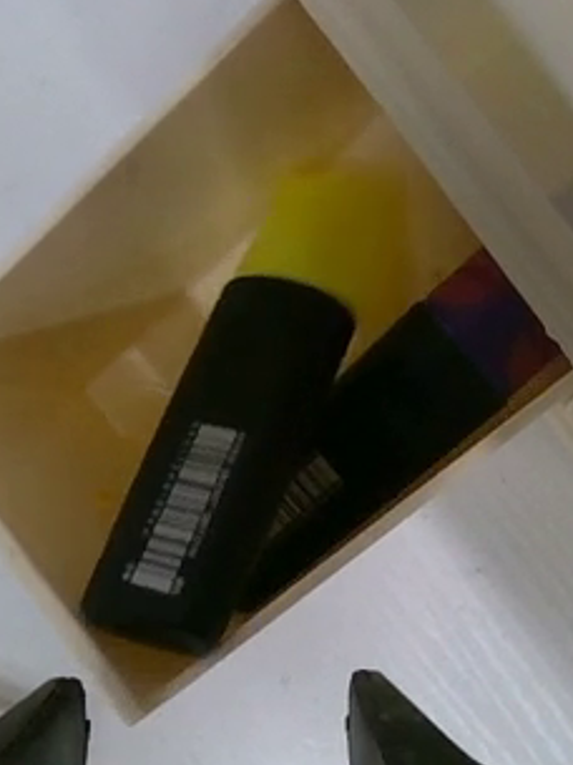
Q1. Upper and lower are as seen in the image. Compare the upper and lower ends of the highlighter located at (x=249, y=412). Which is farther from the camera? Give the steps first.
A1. Ends: lower (x=139, y=647); upper (x=366, y=161)
Axis, upper to lower (right, down, forward): x=-0.35, y=0.76, z=-0.55
Result: upper

